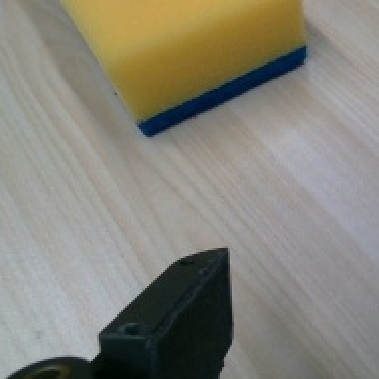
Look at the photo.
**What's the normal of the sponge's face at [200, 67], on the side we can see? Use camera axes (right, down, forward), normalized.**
[0.39, 0.69, -0.60]

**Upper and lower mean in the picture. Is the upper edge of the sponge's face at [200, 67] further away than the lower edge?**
nope

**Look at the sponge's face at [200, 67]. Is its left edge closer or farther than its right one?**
closer

